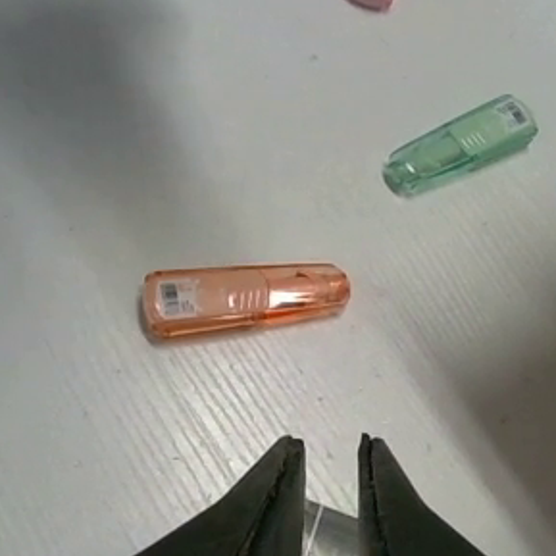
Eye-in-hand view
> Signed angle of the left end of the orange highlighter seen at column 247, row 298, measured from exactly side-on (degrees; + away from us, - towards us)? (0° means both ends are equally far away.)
-15
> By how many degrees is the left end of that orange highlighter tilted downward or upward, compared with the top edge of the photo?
7° down
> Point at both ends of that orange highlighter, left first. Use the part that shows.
column 142, row 310 and column 349, row 286
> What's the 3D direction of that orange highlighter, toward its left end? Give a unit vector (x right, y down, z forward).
[-0.95, 0.11, -0.29]
